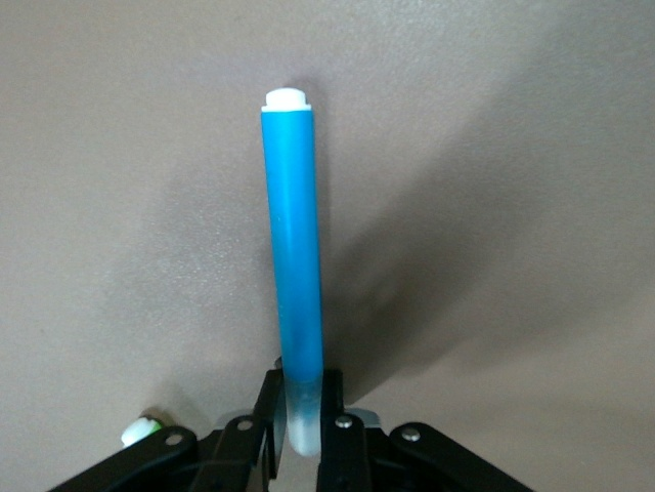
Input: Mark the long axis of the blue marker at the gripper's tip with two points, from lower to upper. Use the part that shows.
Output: column 307, row 455 and column 286, row 88
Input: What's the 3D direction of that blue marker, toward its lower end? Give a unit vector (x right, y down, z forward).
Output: x=0.02, y=0.93, z=0.35
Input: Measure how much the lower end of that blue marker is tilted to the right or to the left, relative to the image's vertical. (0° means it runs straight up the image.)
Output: 3 deg to the right
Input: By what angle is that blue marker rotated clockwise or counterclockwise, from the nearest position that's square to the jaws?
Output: 1 deg counterclockwise
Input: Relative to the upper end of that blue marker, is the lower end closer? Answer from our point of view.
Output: no
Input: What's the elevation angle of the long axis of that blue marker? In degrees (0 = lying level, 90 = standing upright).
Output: 2 deg
